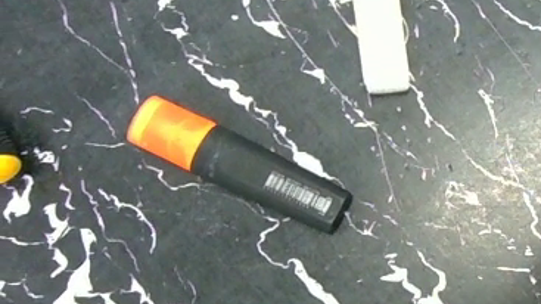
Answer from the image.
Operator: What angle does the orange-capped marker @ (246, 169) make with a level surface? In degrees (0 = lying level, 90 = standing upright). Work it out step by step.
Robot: Ends: right (343, 216); left (133, 115)
Axis, left to right (right, down, forward): (0.84, 0.43, -0.33)
Up: (-0.31, -0.19, -0.93)
Result: 2 degrees
